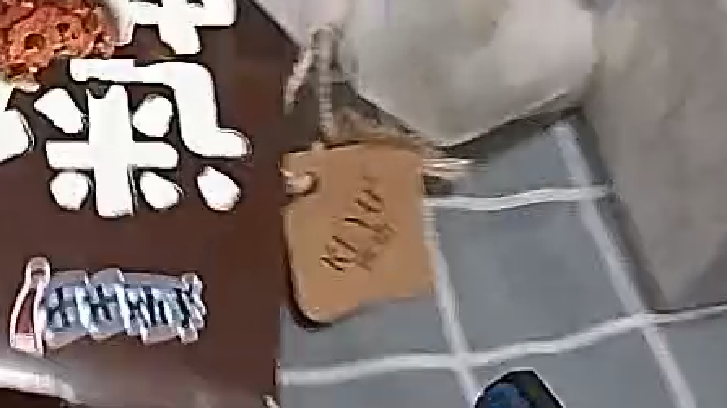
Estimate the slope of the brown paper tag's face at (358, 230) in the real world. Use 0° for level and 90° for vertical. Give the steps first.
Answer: Normal (right, down, forward): (0.52, 0.04, -0.86)
Up: (0.27, -0.58, -0.77)
Result: 39 degrees
